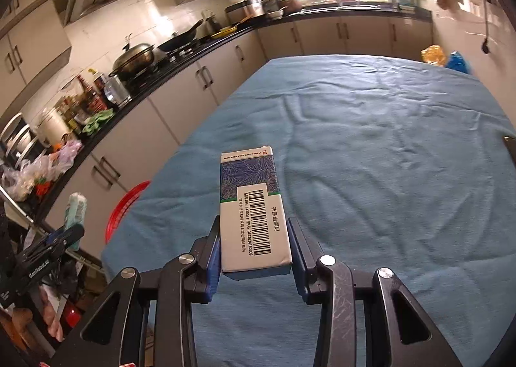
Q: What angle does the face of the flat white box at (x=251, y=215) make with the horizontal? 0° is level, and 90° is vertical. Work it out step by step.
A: Normal (right, down, forward): (-0.10, -0.56, -0.82)
Up: (-0.29, -0.61, -0.74)
Result: 12 degrees
